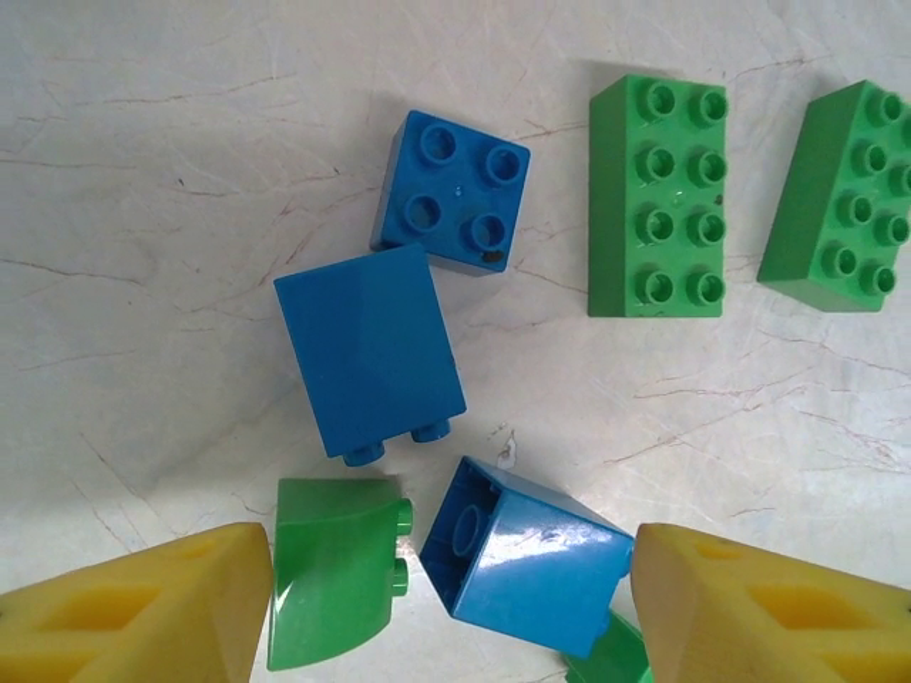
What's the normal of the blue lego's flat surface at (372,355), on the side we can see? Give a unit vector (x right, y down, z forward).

(0.26, 0.03, -0.96)

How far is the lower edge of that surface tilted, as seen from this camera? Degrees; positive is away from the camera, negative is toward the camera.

3

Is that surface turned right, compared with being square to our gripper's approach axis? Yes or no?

yes

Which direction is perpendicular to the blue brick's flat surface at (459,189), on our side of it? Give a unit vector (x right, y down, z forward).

(0.25, 0.04, -0.97)

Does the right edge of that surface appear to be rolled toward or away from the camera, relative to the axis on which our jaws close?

away

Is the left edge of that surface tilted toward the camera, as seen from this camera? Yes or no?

yes

